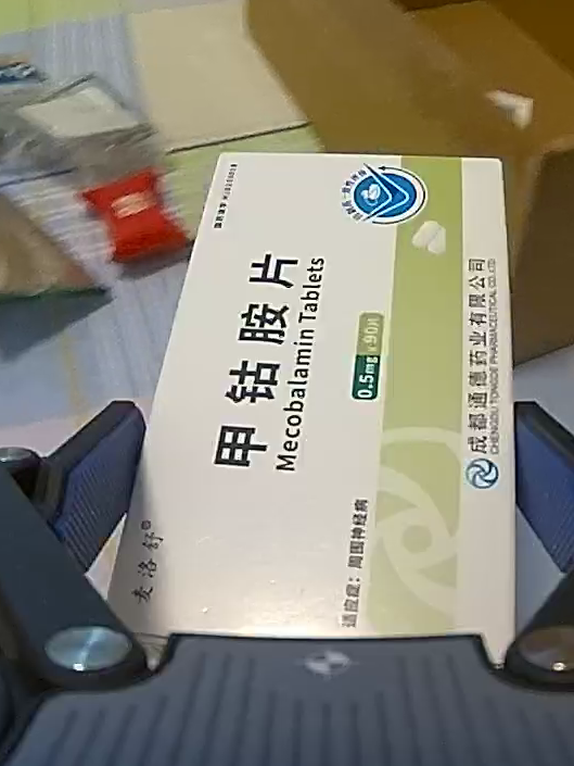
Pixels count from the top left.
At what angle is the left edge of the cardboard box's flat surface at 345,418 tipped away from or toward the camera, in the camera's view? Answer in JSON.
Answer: {"direction": "away", "degrees": 4}
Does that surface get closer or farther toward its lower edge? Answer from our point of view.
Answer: Closer
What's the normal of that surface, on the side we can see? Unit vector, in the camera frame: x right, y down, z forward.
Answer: (-0.11, -0.51, -0.85)
